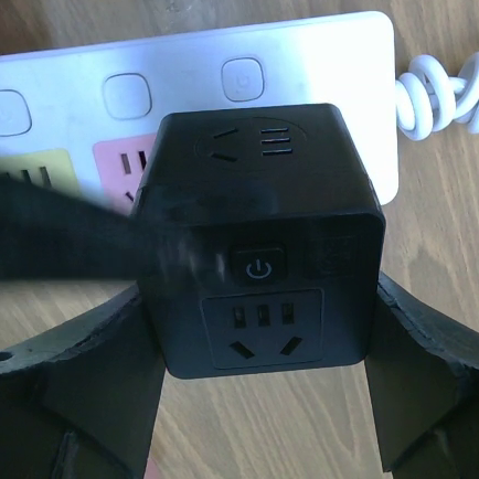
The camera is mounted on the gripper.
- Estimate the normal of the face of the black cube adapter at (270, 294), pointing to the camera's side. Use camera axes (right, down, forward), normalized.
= x=0.00, y=0.63, z=-0.77
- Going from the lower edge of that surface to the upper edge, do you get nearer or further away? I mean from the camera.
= nearer
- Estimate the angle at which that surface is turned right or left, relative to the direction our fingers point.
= 5 degrees right
